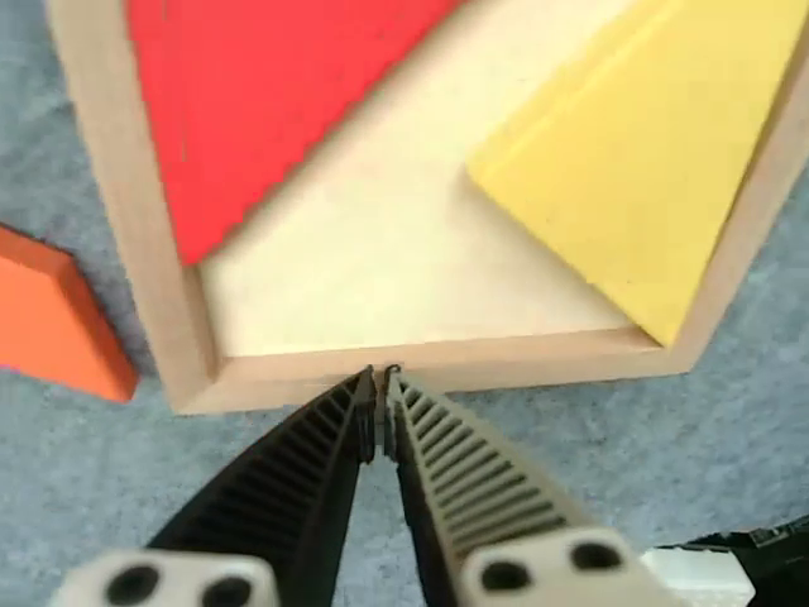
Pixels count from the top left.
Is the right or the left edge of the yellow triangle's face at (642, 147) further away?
the right edge
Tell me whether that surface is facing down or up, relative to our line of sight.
down
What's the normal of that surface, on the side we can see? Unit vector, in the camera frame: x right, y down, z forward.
(0.15, 0.63, -0.76)
